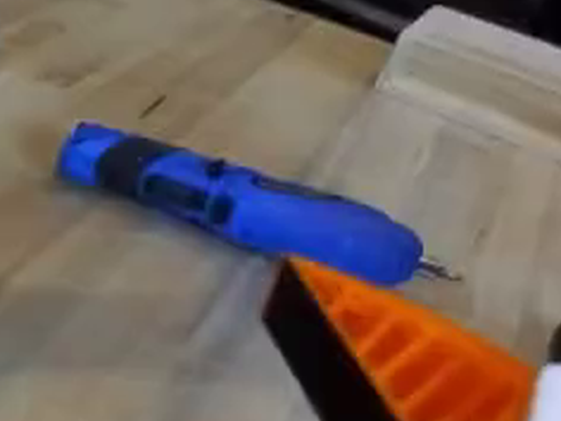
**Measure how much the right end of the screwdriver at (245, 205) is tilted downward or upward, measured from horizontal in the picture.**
Down by 18 degrees

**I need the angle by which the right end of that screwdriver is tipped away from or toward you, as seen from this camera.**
Away by 1 degree

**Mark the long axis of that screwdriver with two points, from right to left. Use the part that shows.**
(459, 276) and (62, 145)

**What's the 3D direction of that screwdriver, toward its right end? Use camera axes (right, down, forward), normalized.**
x=0.94, y=0.34, z=0.05

